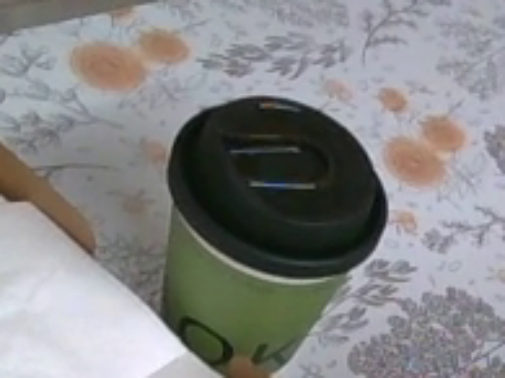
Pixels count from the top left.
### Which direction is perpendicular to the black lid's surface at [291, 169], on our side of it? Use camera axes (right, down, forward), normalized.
(0.29, -0.66, -0.69)

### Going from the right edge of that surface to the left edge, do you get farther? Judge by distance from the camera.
no

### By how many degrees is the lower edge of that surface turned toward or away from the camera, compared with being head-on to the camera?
45 degrees toward

